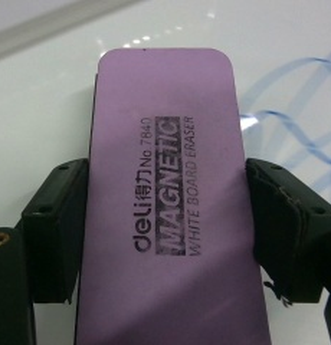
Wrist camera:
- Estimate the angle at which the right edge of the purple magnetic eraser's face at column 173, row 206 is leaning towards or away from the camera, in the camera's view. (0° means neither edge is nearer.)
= Away from the camera by 7°
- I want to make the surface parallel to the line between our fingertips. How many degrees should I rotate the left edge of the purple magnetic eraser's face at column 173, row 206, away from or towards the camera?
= Turn it away from the camera by 1°
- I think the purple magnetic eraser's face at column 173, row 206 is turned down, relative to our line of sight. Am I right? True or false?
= False
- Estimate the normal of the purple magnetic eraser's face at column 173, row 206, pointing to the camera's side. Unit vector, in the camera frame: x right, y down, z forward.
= [0.09, -0.38, -0.92]
